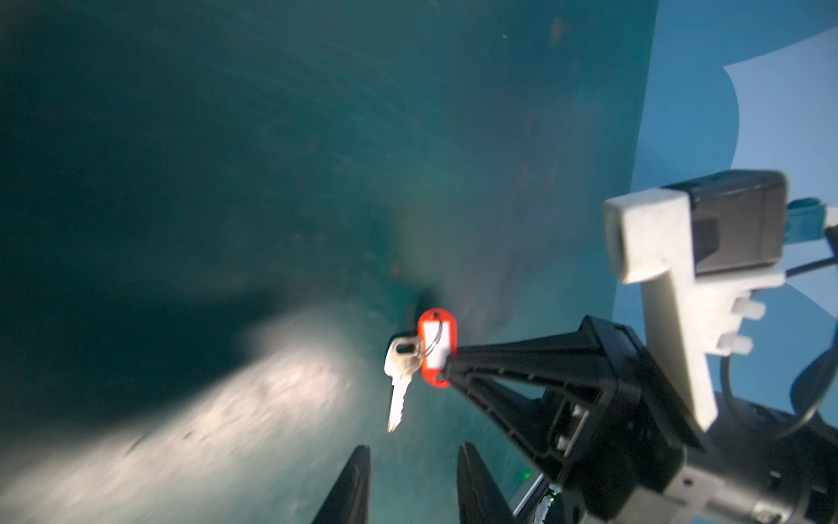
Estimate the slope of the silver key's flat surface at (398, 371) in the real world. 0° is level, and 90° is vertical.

10°

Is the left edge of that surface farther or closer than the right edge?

closer

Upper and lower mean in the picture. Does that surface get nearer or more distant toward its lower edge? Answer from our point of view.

more distant

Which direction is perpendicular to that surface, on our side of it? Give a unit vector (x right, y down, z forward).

x=0.56, y=0.18, z=-0.81

